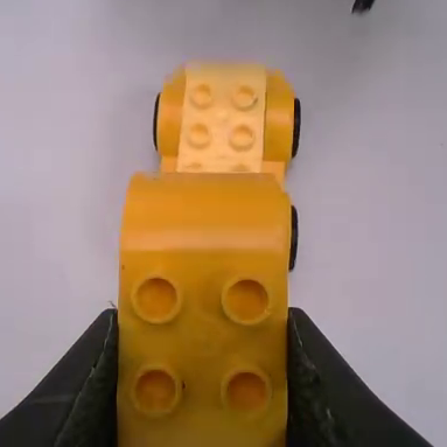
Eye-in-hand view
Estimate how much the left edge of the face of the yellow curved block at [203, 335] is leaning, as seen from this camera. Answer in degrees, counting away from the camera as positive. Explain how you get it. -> Normal (right, down, forward): [0.05, -0.11, -0.99]
Result: 0
